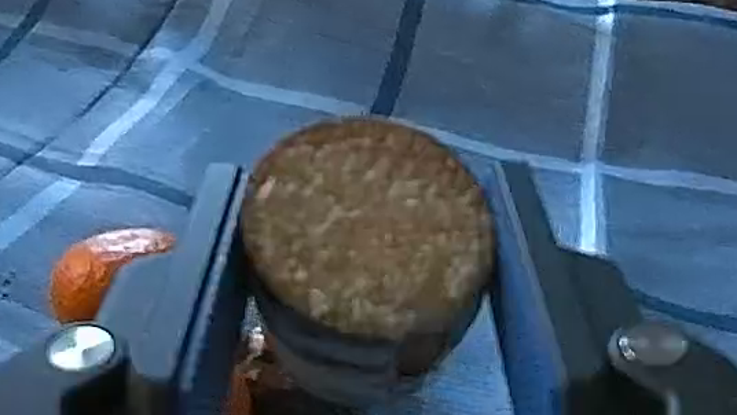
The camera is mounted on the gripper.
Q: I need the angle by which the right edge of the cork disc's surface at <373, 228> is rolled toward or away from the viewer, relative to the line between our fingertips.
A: away by 4°
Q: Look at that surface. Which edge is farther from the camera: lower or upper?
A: upper
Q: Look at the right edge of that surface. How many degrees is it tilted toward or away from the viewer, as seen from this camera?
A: away by 6°
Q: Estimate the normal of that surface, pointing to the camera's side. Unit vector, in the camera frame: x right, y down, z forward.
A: (0.09, -0.49, -0.87)
